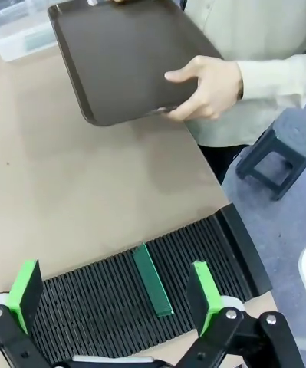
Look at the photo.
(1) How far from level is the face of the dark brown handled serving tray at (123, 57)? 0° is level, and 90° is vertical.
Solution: 2°
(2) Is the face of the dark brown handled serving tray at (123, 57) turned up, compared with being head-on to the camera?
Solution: yes
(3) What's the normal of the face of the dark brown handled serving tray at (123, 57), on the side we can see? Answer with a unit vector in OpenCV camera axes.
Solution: (0.09, -0.37, -0.93)
